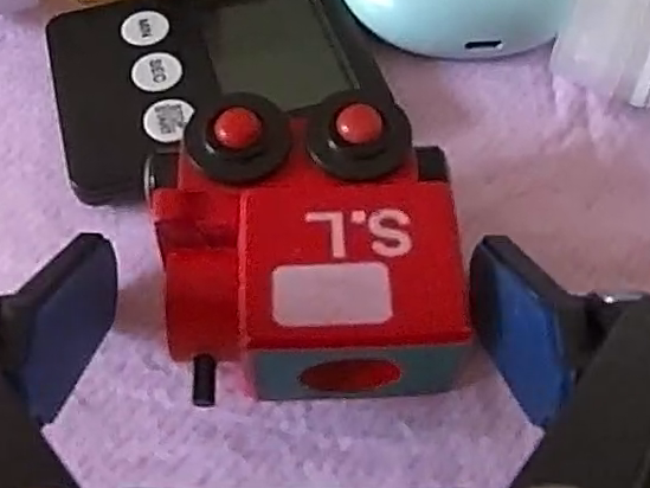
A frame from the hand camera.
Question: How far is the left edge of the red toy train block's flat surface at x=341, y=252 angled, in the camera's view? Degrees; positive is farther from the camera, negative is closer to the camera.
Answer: -3

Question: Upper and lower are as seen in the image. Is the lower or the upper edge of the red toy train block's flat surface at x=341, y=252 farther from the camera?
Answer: The upper edge

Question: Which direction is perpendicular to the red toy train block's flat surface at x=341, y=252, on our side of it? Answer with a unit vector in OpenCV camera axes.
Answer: (0.03, -0.48, -0.88)

